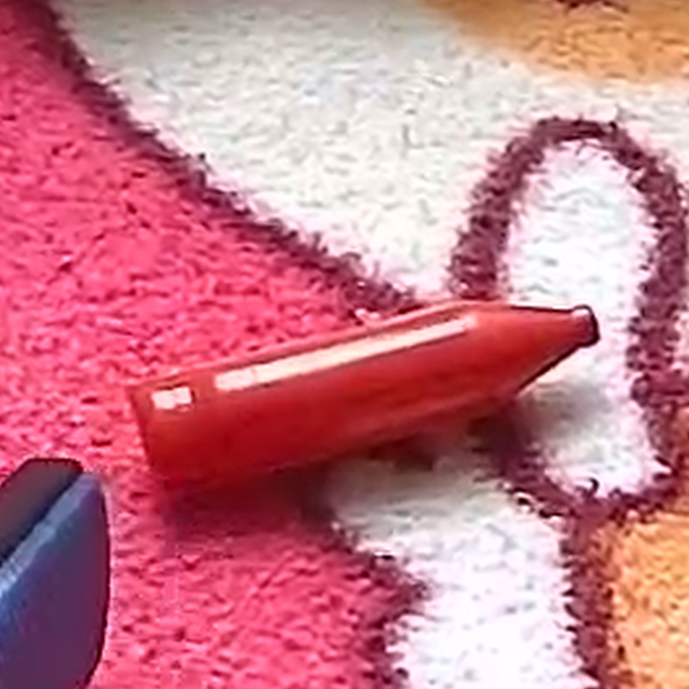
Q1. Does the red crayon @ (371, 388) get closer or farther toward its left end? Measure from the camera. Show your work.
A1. Ends: left (143, 450); right (598, 324)
Axis, right to left (right, down, forward): [-0.95, 0.26, -0.15]
Result: Closer

